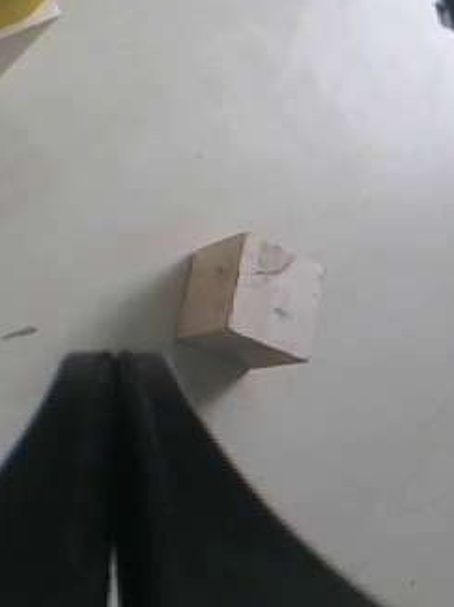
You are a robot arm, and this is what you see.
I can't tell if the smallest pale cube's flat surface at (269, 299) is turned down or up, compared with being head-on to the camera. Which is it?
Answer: Up.
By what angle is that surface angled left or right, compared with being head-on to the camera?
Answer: 37° right.
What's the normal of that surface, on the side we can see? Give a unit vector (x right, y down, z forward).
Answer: x=0.56, y=-0.13, z=-0.82
